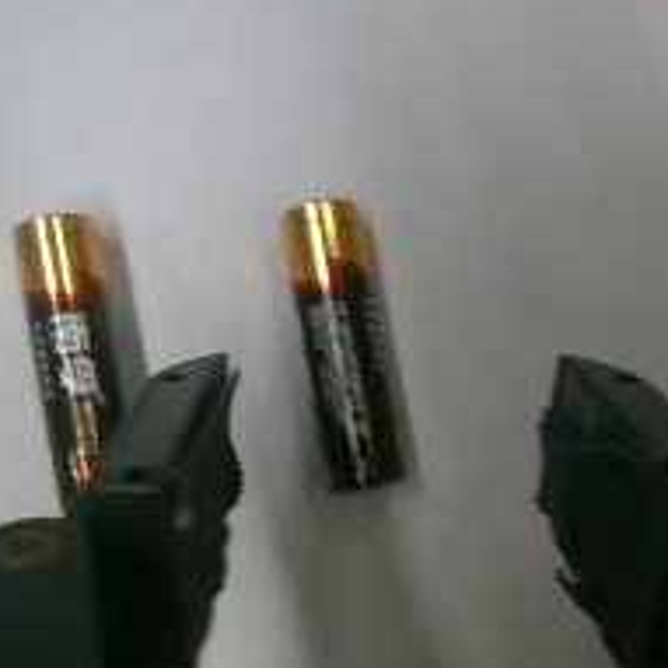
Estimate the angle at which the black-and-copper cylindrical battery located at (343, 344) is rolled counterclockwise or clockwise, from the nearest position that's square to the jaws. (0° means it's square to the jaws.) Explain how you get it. Ends: upper (317, 200); lower (367, 488)
Axis, lower to upper (right, down, forward): [-0.17, -0.97, 0.18]
Fingers: [-0.03, -0.25, 0.97]
Result: 11° CCW
